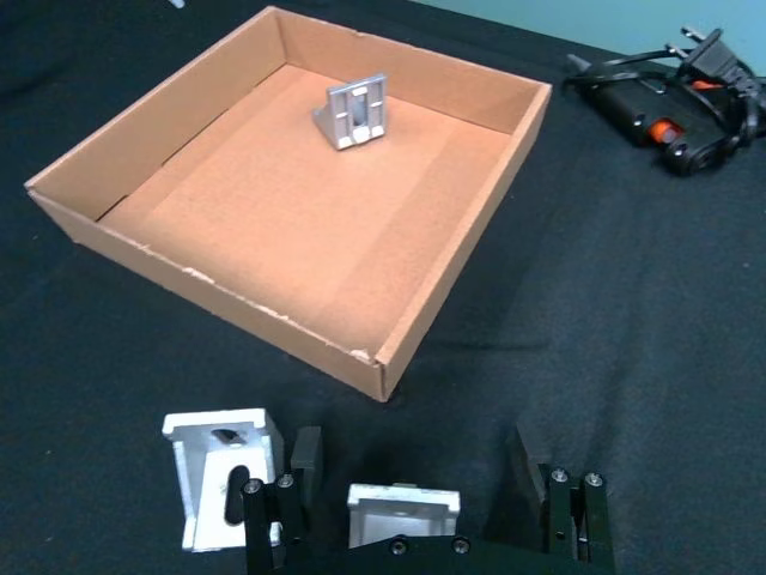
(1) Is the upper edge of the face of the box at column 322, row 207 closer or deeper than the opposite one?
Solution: deeper
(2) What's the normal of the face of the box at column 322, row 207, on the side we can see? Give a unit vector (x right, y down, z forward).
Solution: x=0.00, y=-0.55, z=-0.83
